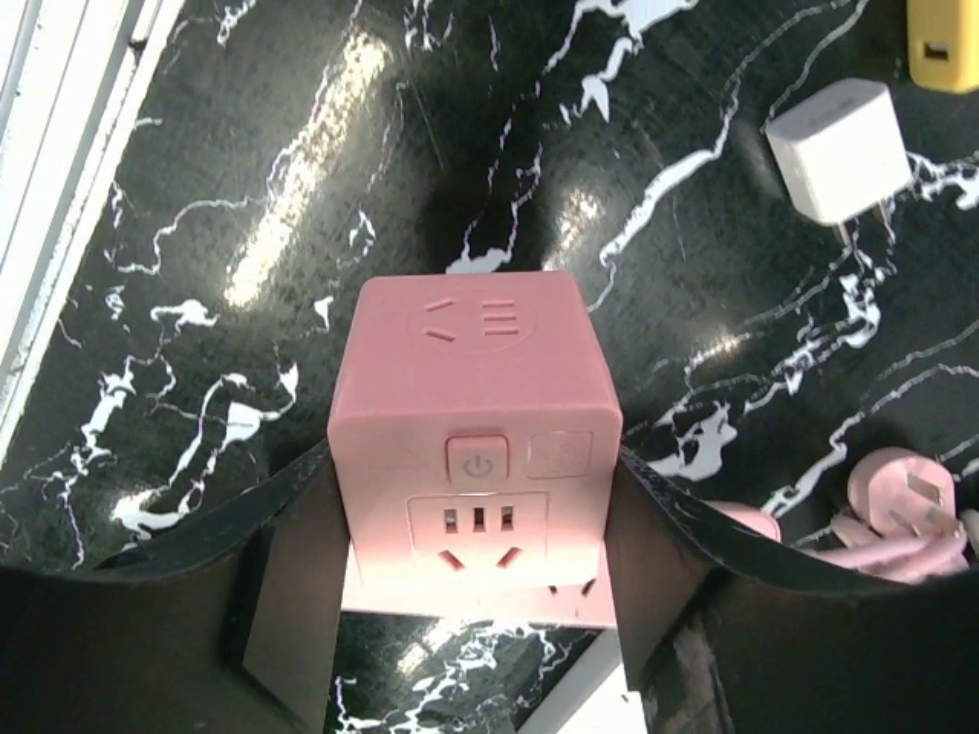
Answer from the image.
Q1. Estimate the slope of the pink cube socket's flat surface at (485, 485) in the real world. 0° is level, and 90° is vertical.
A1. 1°

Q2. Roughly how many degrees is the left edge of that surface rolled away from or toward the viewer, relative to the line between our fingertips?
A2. toward the viewer by 3°

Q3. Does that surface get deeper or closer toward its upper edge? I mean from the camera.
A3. closer

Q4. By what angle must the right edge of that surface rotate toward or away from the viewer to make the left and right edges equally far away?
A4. turn it toward the viewer by 3°

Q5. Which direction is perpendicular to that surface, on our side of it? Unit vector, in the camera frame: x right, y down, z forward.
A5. [0.05, 0.51, -0.86]

